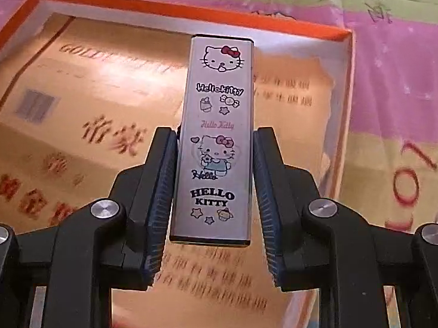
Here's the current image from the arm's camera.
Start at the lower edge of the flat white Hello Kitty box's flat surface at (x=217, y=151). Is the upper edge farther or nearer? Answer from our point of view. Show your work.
Normal (right, down, forward): [-0.02, -0.30, -0.95]
Result: Farther
